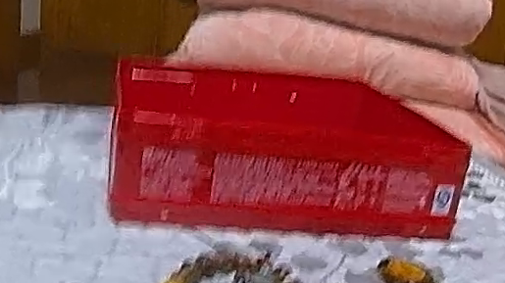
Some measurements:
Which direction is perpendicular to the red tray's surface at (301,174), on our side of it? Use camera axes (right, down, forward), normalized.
(0.21, 0.26, -0.94)
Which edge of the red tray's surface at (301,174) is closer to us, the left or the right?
Left
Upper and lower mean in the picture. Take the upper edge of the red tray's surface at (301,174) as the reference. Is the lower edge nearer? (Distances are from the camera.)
No
